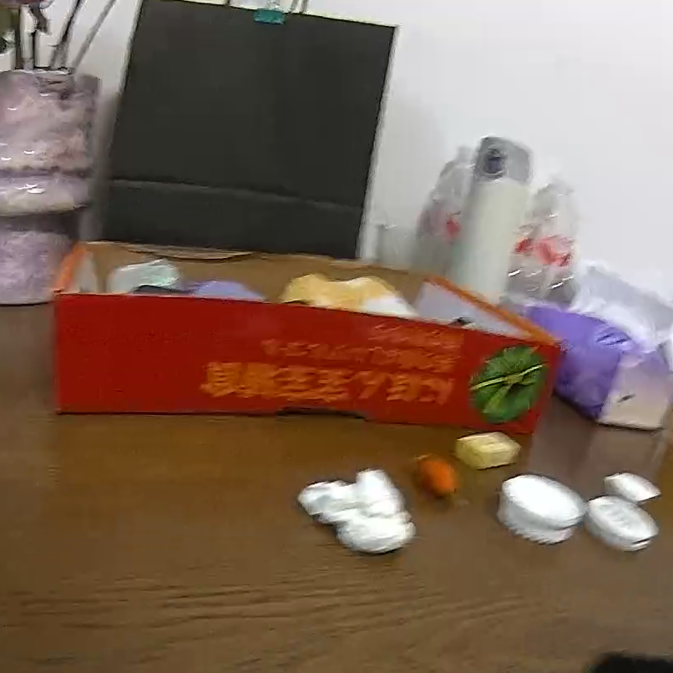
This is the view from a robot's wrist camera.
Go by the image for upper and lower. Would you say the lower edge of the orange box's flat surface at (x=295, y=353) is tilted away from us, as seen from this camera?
yes

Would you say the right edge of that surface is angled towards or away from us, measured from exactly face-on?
away

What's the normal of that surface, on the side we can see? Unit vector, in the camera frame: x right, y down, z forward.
(0.29, 0.33, -0.90)

